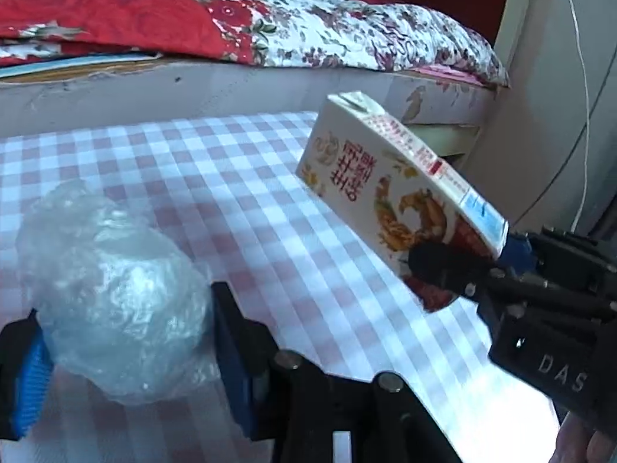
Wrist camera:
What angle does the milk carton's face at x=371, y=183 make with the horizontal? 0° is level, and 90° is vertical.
87 degrees
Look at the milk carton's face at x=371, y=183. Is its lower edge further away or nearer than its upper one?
further away
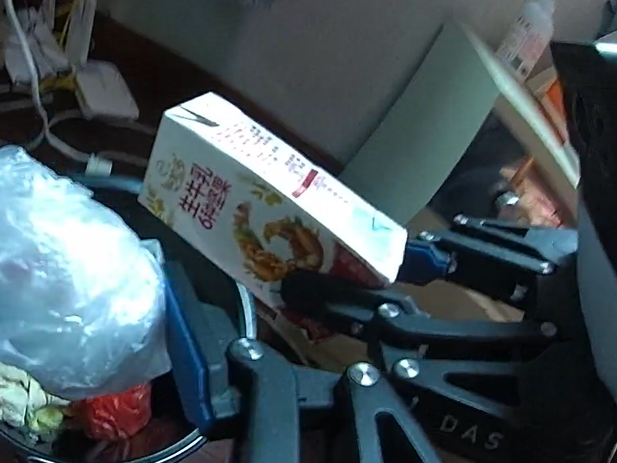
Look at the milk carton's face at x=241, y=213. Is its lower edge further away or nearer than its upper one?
further away
